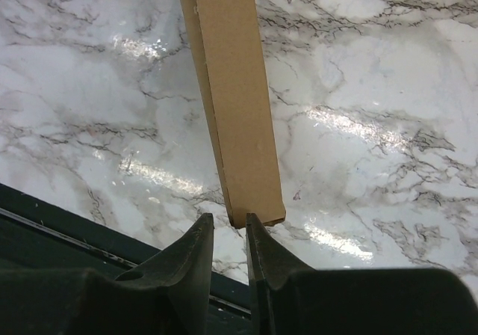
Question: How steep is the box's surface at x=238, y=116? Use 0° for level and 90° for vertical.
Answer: 13°.

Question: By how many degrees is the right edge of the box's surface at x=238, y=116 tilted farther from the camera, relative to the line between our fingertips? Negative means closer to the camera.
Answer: 9

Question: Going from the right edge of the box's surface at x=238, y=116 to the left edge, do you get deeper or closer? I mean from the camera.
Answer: Closer.

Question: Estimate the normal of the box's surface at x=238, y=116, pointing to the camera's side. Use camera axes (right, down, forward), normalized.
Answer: x=0.15, y=0.12, z=-0.98

